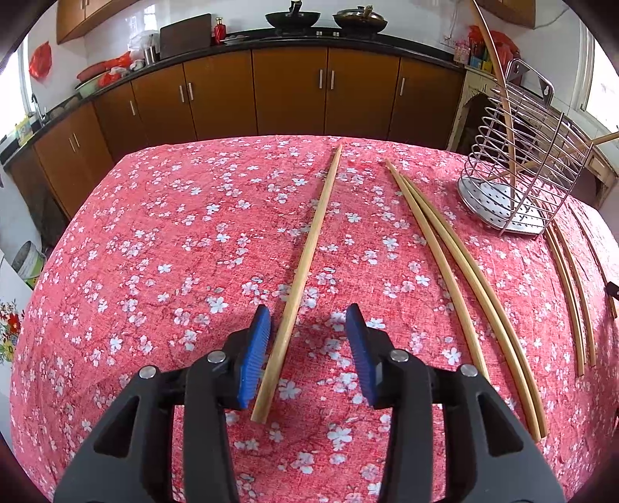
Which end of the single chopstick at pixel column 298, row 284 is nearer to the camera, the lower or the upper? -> lower
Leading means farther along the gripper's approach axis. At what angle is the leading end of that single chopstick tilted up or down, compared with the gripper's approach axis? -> 36° up
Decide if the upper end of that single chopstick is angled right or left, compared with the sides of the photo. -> right
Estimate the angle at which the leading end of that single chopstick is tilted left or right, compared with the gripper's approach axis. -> 16° right
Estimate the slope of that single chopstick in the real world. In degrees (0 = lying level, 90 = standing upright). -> 0°
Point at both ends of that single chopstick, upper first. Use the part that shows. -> column 340, row 144 and column 257, row 423
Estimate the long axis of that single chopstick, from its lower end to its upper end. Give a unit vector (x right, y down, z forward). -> [0.22, -0.76, 0.61]
